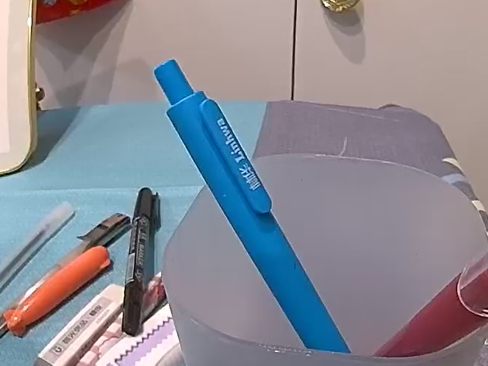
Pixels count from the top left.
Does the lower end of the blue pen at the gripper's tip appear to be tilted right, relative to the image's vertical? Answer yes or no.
Yes
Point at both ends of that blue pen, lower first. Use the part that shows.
(333,361) and (166,61)
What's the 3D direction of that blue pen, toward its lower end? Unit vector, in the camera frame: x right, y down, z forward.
(0.48, 0.87, 0.06)
